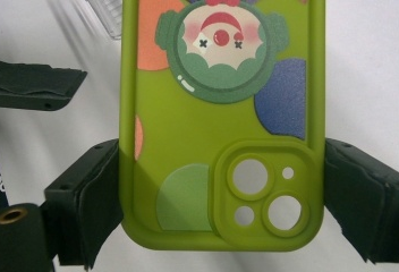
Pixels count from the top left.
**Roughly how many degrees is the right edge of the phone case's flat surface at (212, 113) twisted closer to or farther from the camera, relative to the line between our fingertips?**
Closer to the camera by 3 degrees.

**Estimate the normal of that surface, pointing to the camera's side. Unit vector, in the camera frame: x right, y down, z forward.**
x=-0.03, y=0.01, z=-1.00

